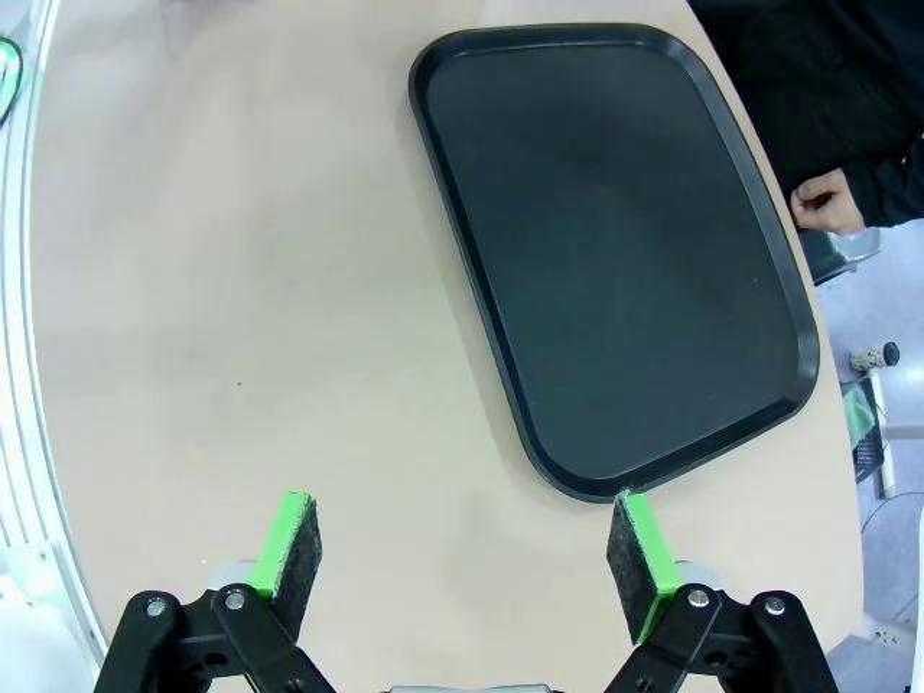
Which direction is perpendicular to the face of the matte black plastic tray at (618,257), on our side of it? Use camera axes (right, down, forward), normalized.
[0.16, -0.14, -0.98]
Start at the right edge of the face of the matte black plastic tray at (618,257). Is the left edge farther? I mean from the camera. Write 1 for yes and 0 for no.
0
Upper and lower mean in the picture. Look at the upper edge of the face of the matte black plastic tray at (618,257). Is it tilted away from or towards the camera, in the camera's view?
Away from the camera.
